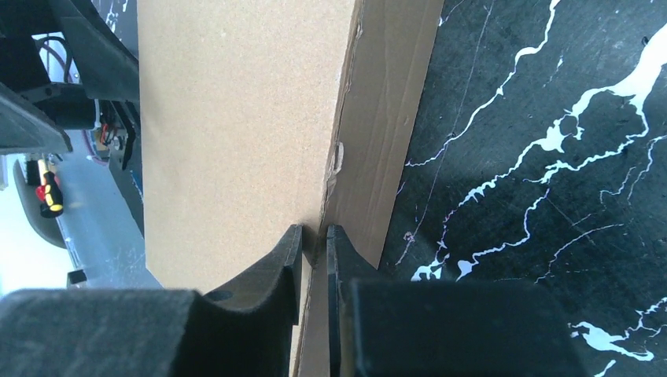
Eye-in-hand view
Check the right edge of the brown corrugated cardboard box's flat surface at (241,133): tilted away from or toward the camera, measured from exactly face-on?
toward
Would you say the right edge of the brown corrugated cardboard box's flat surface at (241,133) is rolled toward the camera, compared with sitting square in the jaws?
yes
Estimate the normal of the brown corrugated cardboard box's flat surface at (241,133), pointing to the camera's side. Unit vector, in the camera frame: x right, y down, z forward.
(-0.65, 0.14, -0.75)
